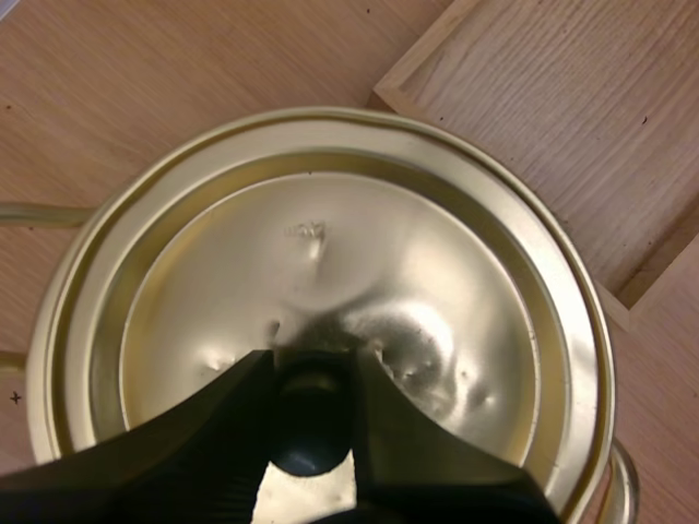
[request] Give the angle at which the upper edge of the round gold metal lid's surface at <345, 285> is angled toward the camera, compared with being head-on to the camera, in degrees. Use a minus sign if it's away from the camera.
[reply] 9
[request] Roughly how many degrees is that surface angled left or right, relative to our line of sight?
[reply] Left by 2 deg
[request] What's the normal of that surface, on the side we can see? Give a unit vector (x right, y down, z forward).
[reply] [-0.02, 0.10, -0.99]
